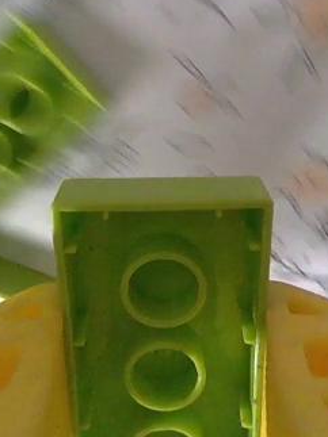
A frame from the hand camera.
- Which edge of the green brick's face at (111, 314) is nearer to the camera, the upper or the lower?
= The upper edge
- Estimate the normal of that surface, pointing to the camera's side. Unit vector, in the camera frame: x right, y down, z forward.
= x=0.01, y=0.33, z=-0.94
